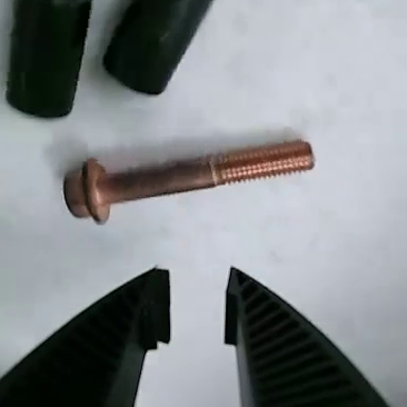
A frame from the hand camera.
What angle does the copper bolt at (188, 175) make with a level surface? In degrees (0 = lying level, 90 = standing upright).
5 deg
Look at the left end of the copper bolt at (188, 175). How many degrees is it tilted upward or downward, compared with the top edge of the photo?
10 deg downward
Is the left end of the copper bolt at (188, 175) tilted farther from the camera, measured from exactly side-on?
Yep
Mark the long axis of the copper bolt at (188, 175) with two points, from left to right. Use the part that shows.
(65, 196) and (313, 153)
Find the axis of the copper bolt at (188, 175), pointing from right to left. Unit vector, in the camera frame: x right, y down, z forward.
[-0.98, 0.16, 0.12]
